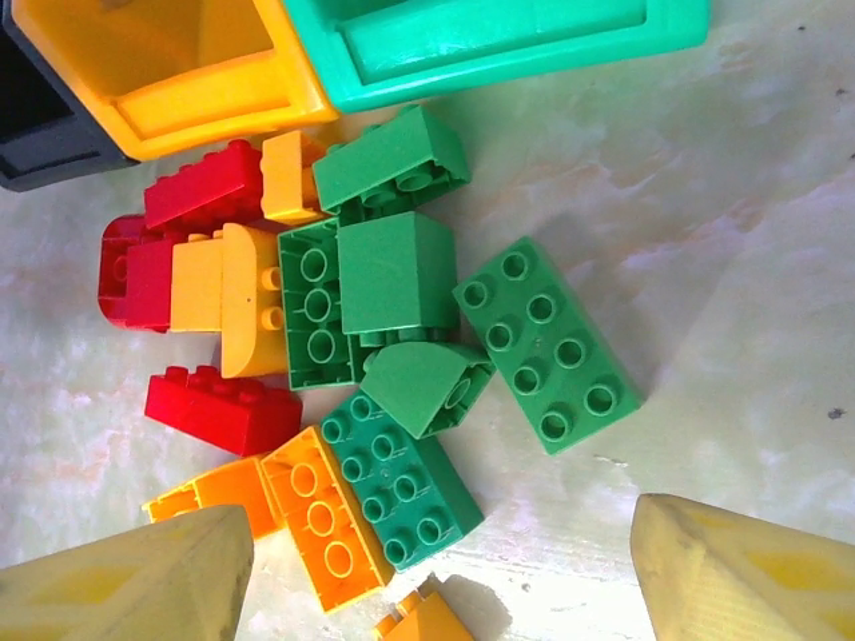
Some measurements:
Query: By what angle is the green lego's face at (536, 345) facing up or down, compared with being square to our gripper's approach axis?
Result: 28° up.
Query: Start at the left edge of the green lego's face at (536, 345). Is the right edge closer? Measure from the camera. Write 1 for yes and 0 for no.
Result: 1
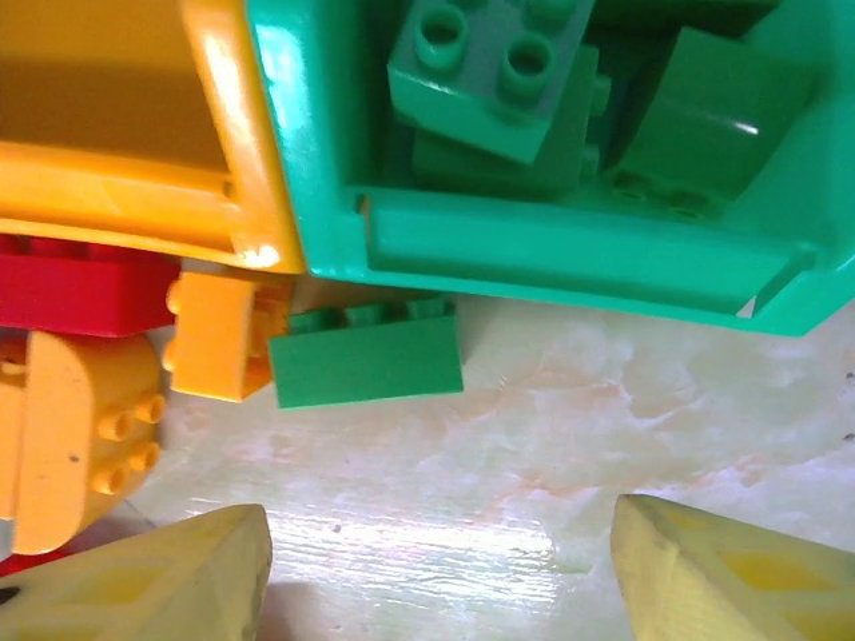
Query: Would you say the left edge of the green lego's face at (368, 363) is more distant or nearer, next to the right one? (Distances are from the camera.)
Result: More distant.
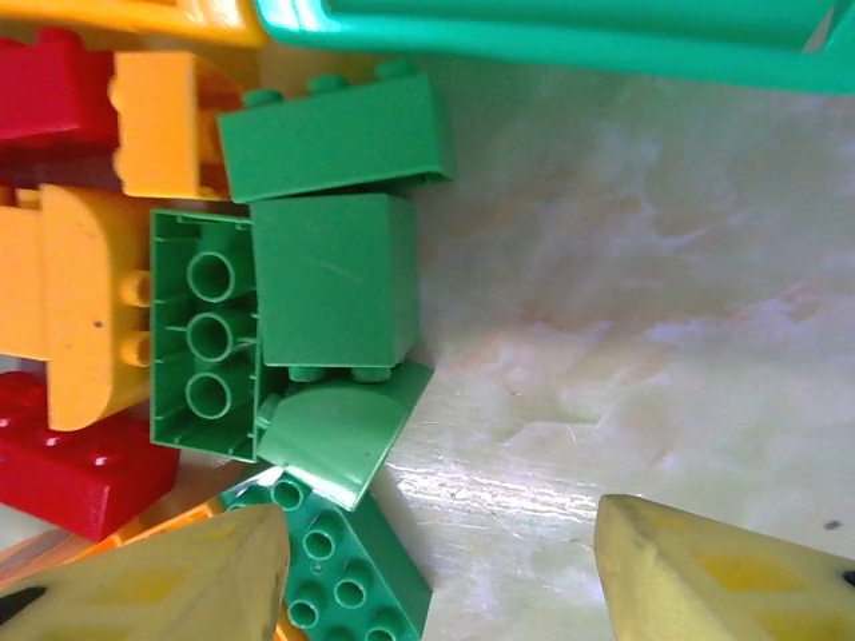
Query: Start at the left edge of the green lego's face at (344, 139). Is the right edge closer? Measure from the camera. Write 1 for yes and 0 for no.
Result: 1
